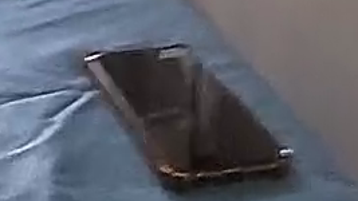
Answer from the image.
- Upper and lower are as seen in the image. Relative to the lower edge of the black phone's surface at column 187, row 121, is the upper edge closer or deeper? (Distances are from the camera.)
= deeper
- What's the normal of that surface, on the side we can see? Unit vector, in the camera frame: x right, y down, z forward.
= [0.06, -0.90, -0.43]
